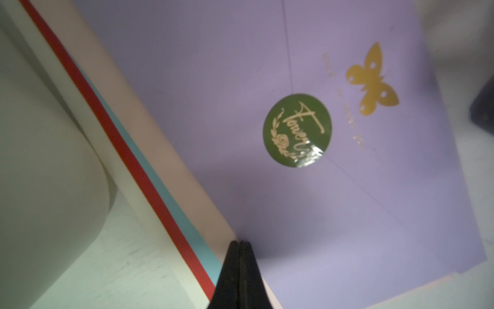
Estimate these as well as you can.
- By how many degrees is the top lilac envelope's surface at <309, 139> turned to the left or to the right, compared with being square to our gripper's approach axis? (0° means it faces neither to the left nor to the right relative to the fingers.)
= 6 degrees to the left
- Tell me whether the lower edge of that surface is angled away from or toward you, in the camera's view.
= away from me
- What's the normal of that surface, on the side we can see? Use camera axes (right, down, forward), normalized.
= (-0.09, 0.28, -0.95)
